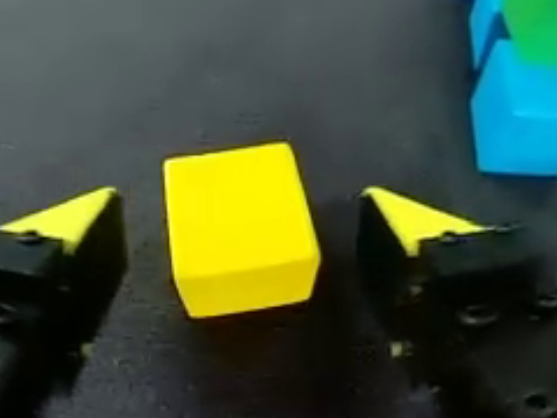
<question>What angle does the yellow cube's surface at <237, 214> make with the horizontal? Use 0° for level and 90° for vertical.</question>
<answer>3°</answer>
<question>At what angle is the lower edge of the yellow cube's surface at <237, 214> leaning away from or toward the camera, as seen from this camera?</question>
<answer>toward the camera by 27°</answer>
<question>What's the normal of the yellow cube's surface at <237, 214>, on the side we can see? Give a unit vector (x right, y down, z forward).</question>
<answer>[0.05, -0.46, -0.89]</answer>
